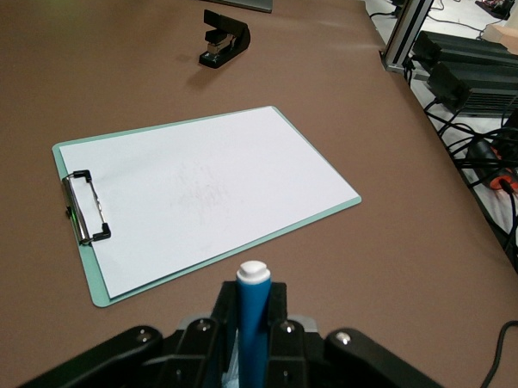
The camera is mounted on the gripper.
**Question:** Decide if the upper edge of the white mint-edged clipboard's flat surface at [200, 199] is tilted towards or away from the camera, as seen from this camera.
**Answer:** Away from the camera

